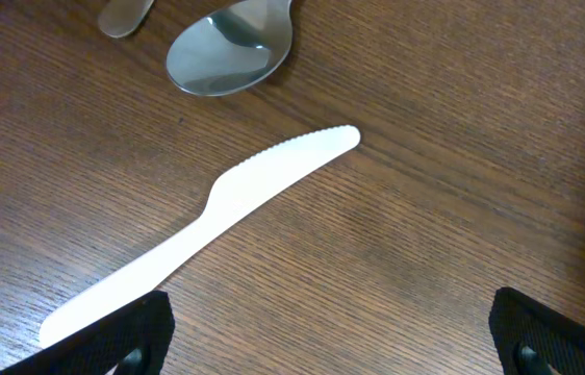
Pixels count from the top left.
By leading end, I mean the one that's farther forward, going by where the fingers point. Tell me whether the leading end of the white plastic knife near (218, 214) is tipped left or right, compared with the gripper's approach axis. right
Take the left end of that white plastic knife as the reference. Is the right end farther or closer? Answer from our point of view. closer
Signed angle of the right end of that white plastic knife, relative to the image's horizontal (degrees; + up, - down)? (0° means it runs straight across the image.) 37
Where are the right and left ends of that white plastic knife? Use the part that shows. (348, 116) and (42, 346)
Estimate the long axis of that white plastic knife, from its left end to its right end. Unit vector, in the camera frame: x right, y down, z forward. x=0.79, y=-0.60, z=-0.08
